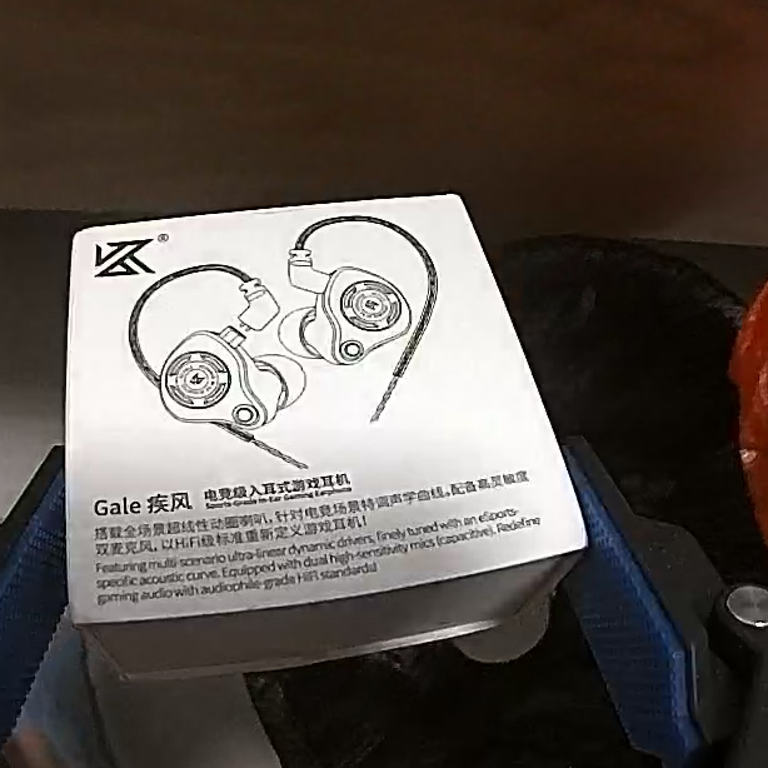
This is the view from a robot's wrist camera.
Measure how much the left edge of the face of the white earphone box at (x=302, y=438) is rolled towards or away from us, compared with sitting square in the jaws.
1° towards
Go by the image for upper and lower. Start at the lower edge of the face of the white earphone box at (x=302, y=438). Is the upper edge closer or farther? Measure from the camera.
Farther
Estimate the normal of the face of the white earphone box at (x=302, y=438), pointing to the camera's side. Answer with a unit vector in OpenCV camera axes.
[0.10, -0.54, -0.84]
